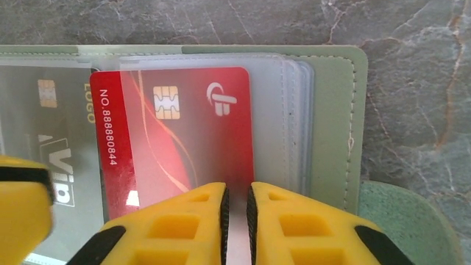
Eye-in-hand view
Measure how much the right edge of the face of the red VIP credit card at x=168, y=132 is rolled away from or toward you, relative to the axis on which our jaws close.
Toward by 10°

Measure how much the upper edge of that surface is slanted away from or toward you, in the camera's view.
Toward by 21°

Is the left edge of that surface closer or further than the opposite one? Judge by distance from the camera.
Further

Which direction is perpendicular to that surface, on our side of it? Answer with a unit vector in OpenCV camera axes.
[-0.19, 0.34, -0.92]

